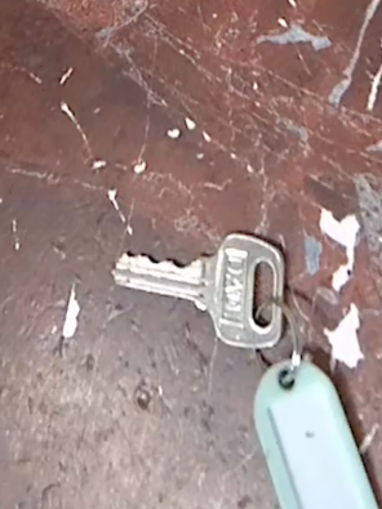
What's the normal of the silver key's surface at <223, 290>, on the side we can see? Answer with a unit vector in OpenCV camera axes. x=-0.42, y=0.02, z=-0.91
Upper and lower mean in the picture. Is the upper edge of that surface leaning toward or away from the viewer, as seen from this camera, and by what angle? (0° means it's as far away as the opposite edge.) Toward by 3 degrees.
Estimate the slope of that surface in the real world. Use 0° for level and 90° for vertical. 3 degrees.
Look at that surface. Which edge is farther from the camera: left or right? Left.
